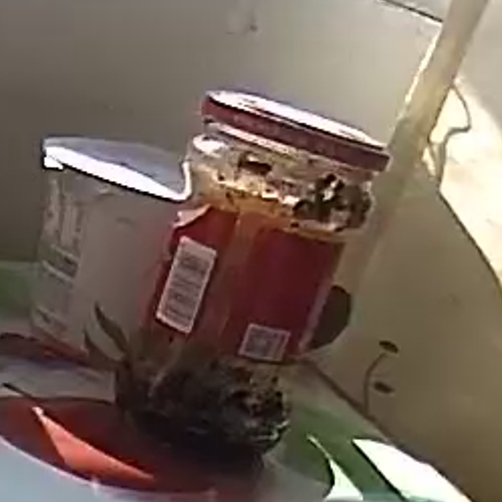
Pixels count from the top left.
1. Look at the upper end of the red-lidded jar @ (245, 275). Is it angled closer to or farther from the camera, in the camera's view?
Closer to the camera
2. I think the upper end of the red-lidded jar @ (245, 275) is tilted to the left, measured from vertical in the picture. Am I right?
Nope
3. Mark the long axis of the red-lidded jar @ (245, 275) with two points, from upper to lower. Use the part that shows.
(301, 108) and (189, 446)
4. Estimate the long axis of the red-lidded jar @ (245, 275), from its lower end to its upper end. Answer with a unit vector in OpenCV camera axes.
(0.30, -0.93, -0.19)
